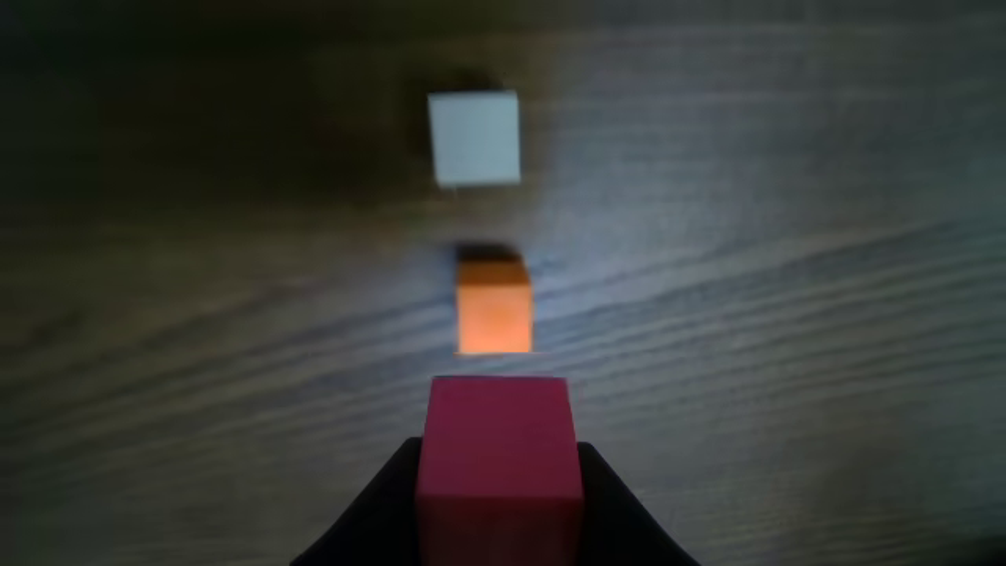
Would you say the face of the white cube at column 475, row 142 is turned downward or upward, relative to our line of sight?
down
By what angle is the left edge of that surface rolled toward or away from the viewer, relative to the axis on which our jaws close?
6 degrees toward
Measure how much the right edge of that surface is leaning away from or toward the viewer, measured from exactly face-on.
0 degrees
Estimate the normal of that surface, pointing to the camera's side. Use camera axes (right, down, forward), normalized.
x=0.06, y=0.40, z=-0.92
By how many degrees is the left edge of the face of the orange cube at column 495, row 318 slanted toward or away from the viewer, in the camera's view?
3 degrees toward
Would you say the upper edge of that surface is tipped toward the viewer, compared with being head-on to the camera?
yes
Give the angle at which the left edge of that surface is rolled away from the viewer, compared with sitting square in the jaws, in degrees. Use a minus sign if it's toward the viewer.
-6
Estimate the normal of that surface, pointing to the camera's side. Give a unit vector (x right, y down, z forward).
x=0.07, y=0.34, z=-0.94
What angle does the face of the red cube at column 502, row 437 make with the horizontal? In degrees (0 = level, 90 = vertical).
72 degrees
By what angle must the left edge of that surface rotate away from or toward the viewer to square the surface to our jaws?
turn it 5 degrees away from the viewer
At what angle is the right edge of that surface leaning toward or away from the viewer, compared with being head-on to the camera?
5 degrees away
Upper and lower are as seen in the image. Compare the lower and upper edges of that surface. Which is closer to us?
lower
